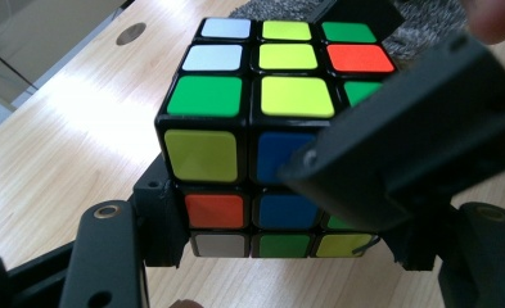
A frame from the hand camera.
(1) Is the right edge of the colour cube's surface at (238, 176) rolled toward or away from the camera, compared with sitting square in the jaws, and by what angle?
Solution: Toward by 4 degrees
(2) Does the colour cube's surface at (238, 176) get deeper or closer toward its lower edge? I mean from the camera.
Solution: Deeper
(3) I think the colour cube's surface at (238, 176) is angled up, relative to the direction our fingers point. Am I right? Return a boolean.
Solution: False
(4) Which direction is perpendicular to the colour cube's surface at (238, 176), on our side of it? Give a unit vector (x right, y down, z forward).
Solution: (-0.07, 0.70, -0.71)
